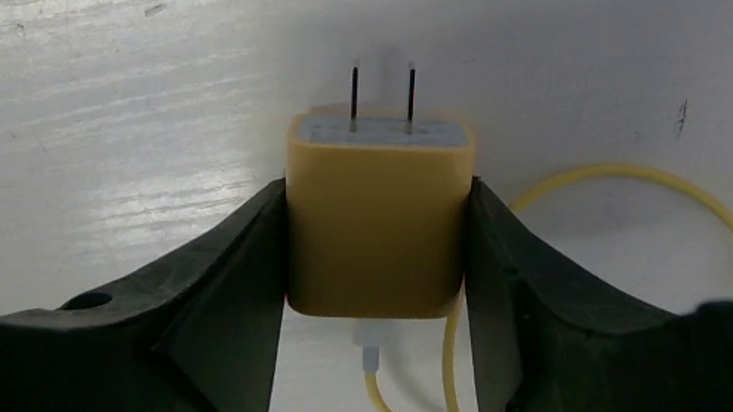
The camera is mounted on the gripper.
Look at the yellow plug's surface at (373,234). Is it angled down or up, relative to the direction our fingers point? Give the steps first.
Normal (right, down, forward): (-0.02, 0.35, -0.94)
Fingers: (0.04, -0.85, 0.53)
Result: Up.
